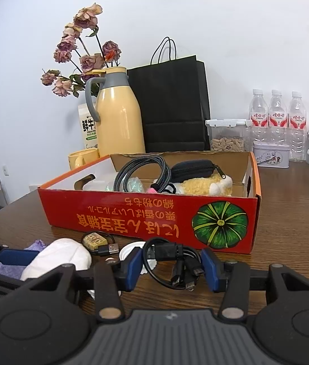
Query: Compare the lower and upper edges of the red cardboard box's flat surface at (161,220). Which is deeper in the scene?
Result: lower
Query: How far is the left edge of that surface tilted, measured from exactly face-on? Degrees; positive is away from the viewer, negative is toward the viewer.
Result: 24
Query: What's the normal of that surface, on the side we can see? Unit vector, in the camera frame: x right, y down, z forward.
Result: [-0.38, 0.38, -0.84]
